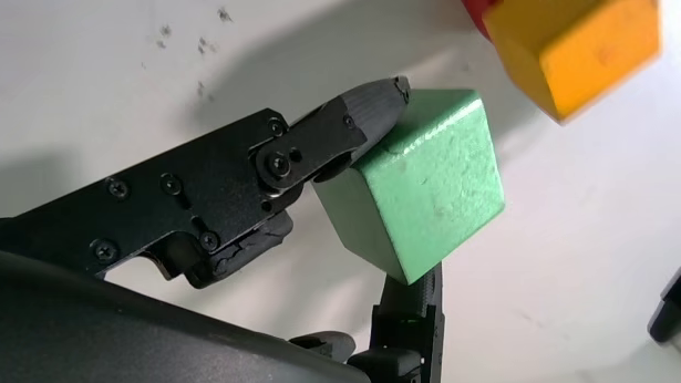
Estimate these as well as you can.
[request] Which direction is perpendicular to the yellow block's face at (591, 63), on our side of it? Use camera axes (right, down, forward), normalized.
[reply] x=0.22, y=0.60, z=-0.77
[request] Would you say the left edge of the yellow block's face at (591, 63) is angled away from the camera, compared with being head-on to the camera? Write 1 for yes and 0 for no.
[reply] 0
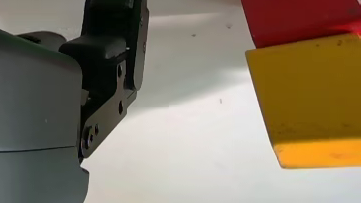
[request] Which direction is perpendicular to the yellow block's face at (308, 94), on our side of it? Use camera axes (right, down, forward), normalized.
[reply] x=-0.29, y=-0.15, z=-0.94
